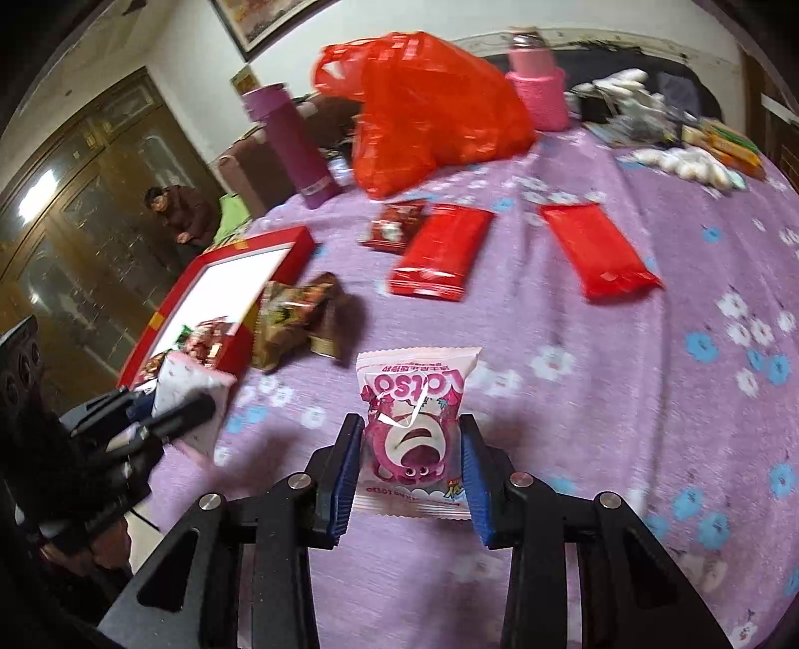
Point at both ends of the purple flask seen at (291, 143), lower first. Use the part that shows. (326, 202) and (258, 85)
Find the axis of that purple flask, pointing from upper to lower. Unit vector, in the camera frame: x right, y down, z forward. [0.36, 0.62, 0.69]
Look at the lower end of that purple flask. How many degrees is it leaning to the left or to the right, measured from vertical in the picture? To the right by 30 degrees.
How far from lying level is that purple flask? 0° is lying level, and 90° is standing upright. 90 degrees.
